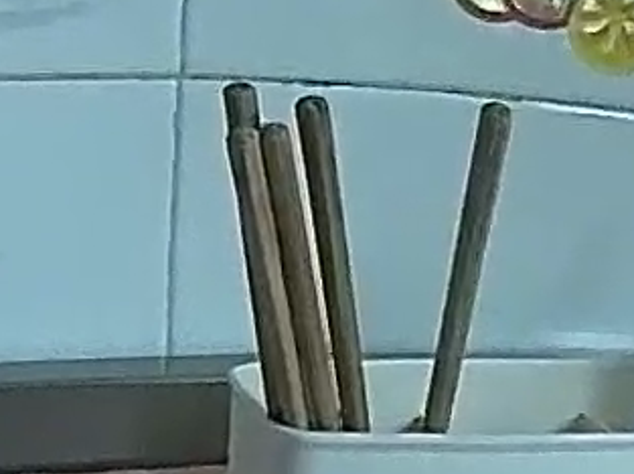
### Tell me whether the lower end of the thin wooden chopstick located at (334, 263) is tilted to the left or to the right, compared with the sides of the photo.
to the right

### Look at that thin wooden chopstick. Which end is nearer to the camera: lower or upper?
the upper end

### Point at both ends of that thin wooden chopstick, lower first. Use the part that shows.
(358, 431) and (309, 95)

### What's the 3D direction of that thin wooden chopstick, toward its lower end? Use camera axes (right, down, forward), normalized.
[0.13, 0.85, 0.51]

